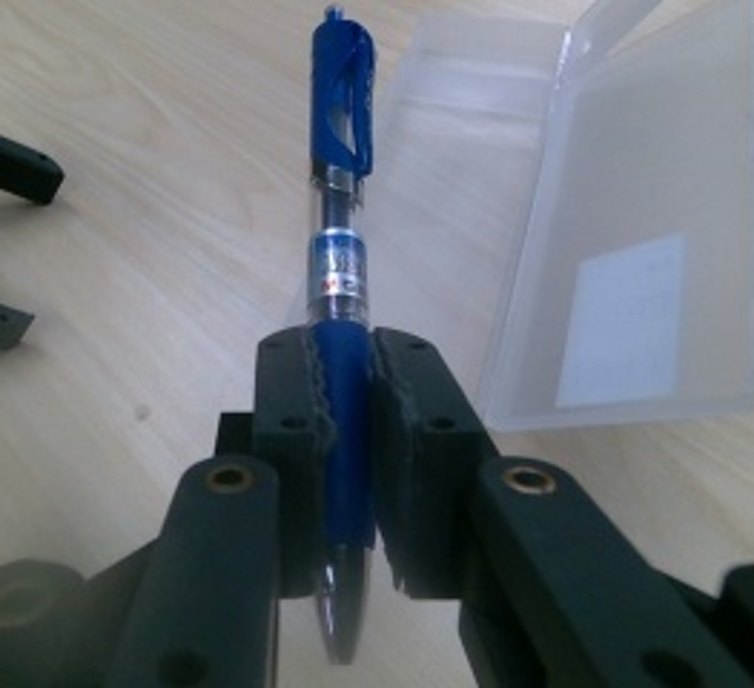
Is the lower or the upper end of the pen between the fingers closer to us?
The lower end.

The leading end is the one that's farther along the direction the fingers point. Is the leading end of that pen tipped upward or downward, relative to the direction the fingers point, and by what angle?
Upward by 50 deg.

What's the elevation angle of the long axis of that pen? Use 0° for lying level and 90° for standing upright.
9 deg.

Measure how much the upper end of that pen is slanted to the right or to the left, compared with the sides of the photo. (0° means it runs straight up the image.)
To the left by 1 deg.

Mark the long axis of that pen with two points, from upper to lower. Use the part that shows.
(x=336, y=6) and (x=351, y=663)

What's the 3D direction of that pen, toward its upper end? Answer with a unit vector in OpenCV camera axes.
x=-0.04, y=-0.92, z=0.39

